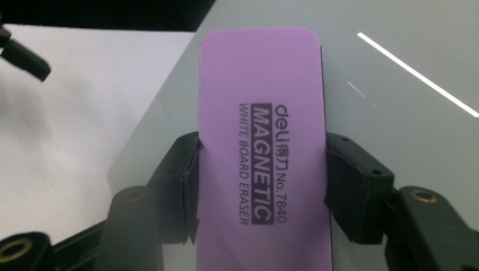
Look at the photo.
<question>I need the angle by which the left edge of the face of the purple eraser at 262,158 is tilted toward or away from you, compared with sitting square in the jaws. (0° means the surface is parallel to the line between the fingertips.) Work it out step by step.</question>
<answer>Normal (right, down, forward): [-0.08, -0.08, -0.99]
Line between the fingertips: [1.00, 0.01, 0.01]
Result: away from me by 5°</answer>
